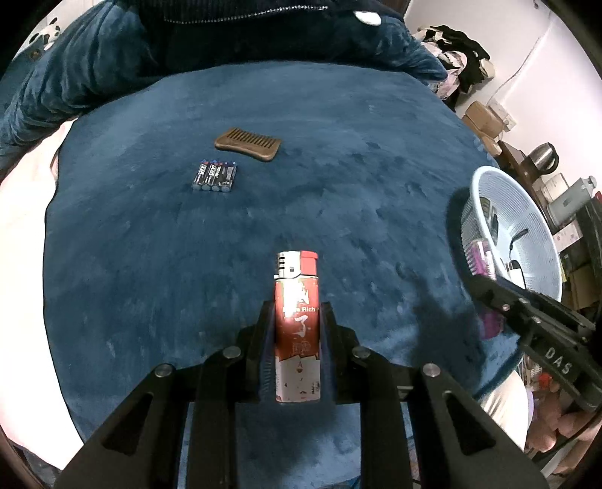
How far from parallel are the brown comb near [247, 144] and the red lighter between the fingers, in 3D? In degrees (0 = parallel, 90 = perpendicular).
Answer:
69 degrees.
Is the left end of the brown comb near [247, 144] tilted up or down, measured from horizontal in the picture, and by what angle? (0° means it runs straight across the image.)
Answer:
Up by 15 degrees.
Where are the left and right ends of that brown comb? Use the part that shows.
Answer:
[215, 136] and [278, 152]
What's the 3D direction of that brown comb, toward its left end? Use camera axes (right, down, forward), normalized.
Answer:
x=-0.93, y=-0.36, z=0.04
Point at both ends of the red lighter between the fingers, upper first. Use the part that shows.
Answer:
[297, 250] and [298, 403]
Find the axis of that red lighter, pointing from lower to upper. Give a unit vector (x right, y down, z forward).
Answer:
x=-0.01, y=-0.95, z=0.30
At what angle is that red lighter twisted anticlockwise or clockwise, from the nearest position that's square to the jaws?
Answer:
0 degrees.
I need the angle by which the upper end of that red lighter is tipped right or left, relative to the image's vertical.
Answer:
0 degrees.
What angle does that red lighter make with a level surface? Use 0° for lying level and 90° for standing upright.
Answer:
9 degrees.
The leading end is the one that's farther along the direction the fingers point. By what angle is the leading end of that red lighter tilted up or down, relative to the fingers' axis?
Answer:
Up by 59 degrees.
